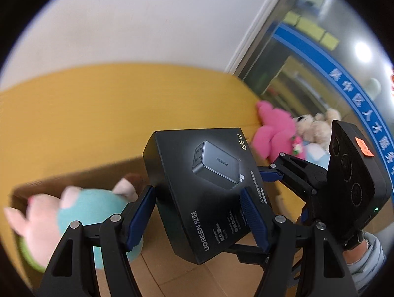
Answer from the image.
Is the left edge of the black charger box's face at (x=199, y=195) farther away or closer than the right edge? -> Closer
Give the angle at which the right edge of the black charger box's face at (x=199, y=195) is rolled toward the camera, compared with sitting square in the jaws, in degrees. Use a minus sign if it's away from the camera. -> -29
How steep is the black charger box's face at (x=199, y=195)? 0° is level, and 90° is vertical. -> 15 deg
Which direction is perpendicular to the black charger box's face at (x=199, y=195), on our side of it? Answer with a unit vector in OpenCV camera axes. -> (0.49, -0.36, -0.79)
